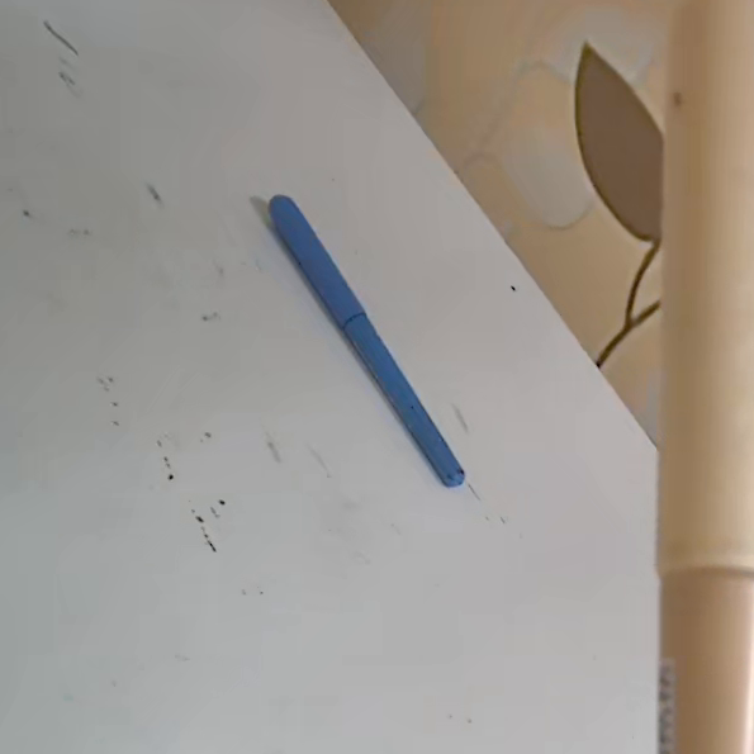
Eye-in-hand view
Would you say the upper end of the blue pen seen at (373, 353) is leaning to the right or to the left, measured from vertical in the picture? Left.
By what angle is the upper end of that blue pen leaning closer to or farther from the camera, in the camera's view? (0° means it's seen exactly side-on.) 23 deg farther.
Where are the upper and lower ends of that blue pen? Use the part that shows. (273, 197) and (458, 486)
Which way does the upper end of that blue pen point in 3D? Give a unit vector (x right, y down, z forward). x=-0.51, y=-0.78, z=0.36
